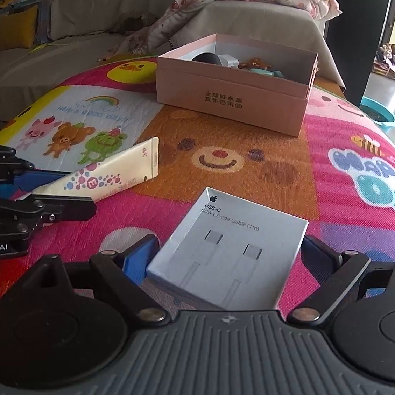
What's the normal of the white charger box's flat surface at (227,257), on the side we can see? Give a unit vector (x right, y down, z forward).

[-0.09, -0.64, -0.76]

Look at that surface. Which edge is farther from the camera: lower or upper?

Upper

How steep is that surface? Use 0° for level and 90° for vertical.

6°

